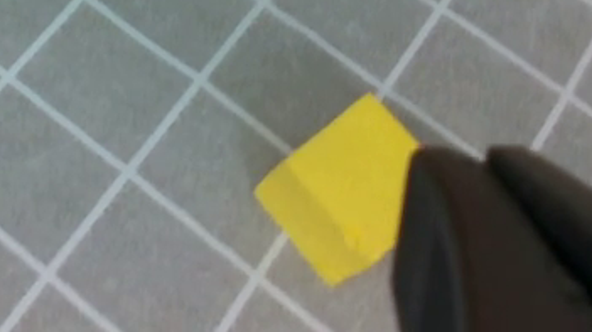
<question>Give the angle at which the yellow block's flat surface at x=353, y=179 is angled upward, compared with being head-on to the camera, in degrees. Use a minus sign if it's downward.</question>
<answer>16</answer>
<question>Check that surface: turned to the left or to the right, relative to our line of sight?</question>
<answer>right</answer>
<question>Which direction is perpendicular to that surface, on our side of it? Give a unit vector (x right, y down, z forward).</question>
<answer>x=0.30, y=-0.27, z=-0.92</answer>
